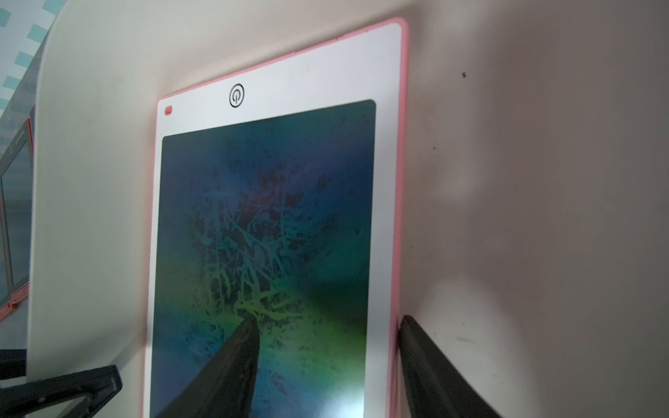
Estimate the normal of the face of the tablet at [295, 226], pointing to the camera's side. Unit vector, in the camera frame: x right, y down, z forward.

x=-0.41, y=0.07, z=-0.91

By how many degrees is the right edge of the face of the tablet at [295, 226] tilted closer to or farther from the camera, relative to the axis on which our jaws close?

Closer by 25°

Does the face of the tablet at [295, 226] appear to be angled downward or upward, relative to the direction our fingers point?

Up

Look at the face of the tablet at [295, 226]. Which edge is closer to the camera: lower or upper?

Upper

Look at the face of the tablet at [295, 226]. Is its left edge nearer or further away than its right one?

Further away

